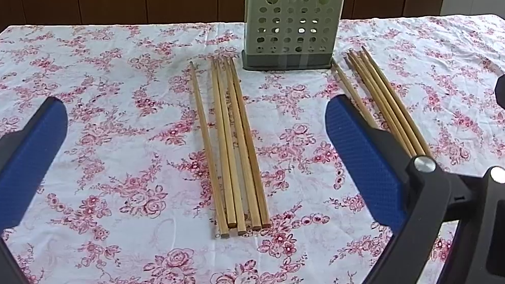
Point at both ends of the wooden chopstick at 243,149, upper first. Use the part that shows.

227,67 and 257,230

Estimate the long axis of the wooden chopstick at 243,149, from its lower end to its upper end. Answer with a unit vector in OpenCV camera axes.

[-0.16, -0.71, 0.68]

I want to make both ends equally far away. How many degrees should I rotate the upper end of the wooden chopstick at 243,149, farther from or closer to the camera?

turn it closer to the camera by 46°

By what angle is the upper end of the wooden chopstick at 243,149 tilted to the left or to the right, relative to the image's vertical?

to the left by 10°

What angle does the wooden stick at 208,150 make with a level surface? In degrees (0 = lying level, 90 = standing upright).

1°

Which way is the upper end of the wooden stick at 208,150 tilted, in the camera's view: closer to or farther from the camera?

farther from the camera

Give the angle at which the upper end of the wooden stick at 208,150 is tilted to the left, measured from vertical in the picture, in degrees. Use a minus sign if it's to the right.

11

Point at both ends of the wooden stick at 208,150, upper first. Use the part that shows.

191,62 and 225,237

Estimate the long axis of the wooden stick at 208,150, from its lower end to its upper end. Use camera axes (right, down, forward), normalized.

[-0.25, -0.69, 0.67]

